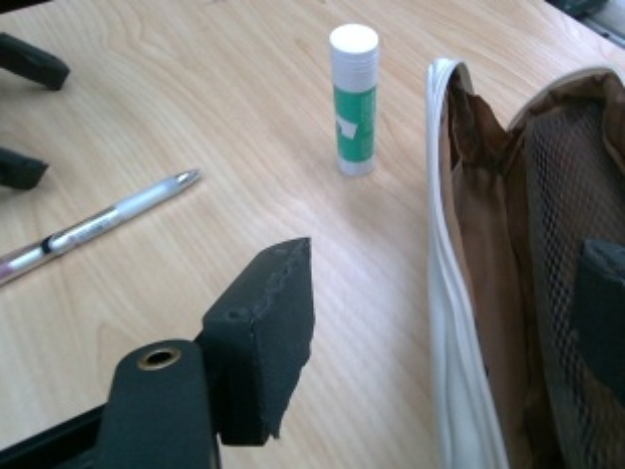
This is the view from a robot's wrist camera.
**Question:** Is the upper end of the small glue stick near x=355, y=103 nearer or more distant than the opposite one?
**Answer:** Nearer

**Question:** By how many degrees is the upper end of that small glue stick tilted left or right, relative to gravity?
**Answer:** 1° left

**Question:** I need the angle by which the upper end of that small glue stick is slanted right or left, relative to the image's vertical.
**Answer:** 2° left

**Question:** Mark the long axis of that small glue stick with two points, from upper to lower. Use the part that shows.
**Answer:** x=352, y=25 and x=357, y=174

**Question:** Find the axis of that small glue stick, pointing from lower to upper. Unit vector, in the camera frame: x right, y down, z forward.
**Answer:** (-0.11, -0.56, -0.82)

